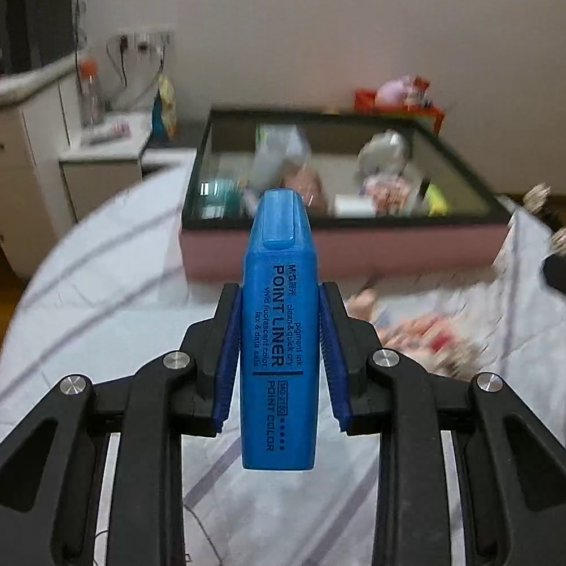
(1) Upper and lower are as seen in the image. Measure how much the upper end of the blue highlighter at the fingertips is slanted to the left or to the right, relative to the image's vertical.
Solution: 0 degrees
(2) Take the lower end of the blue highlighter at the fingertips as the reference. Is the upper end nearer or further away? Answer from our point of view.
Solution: further away
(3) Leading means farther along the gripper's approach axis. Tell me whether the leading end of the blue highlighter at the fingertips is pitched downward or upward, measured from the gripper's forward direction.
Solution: up
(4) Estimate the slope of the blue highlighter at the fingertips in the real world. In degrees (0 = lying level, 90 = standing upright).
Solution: 26 degrees
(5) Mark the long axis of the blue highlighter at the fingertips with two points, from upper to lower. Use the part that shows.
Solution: <282, 187> and <279, 471>
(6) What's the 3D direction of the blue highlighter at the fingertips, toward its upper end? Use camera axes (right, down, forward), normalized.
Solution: x=0.00, y=-0.95, z=0.30
